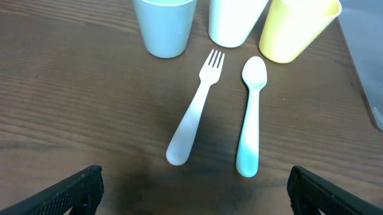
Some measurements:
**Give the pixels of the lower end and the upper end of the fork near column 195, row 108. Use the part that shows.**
column 172, row 164 and column 218, row 51

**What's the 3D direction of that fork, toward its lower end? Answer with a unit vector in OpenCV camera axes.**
x=-0.33, y=0.78, z=-0.53

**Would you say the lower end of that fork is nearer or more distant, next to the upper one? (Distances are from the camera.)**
Nearer.

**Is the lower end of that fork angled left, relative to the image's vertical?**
Yes.

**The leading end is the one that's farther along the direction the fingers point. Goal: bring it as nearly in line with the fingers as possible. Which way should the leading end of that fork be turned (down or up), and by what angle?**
Turn it 30 degrees down.

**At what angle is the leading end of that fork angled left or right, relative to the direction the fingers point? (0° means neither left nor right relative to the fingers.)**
21 degrees right.

